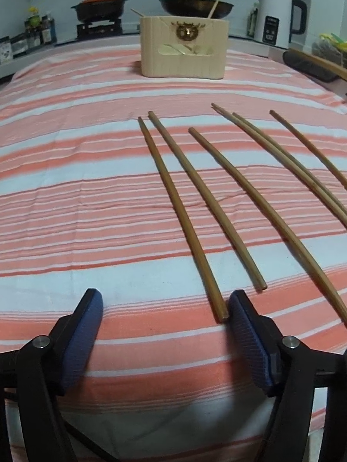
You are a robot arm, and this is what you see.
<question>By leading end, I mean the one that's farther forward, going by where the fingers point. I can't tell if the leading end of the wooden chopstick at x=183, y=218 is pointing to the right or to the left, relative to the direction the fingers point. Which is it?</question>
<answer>left</answer>
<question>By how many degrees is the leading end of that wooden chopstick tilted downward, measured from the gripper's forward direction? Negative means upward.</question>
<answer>-35</answer>
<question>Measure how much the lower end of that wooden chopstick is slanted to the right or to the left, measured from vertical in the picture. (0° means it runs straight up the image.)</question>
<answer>right by 23°</answer>
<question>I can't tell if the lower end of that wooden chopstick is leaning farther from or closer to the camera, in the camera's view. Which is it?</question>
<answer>closer</answer>
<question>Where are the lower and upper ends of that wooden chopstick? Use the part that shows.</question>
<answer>x=224, y=321 and x=138, y=117</answer>
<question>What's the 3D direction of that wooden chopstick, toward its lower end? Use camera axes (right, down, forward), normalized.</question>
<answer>x=0.27, y=0.75, z=-0.61</answer>
